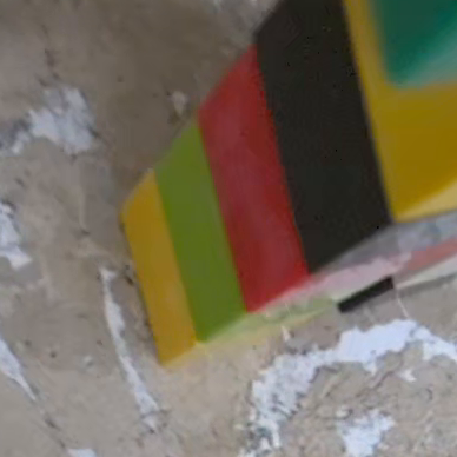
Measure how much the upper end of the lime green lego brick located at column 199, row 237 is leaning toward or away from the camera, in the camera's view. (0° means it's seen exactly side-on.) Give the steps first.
Ends: upper column 174, row 129; lower column 222, row 336
Axis, lower to upper (right, down, forward): [-0.28, -0.96, 0.11]
Result: 6 degrees away from the camera.
